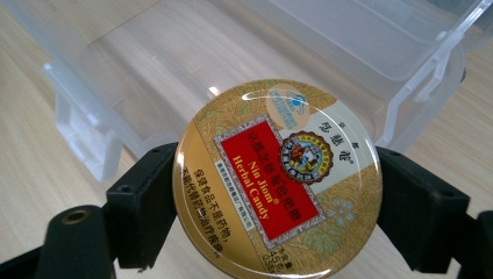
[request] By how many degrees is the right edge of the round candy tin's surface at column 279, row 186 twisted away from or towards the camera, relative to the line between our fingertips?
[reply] 2° towards the camera.
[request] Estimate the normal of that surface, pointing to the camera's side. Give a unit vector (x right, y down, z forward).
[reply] (-0.02, -0.28, -0.96)
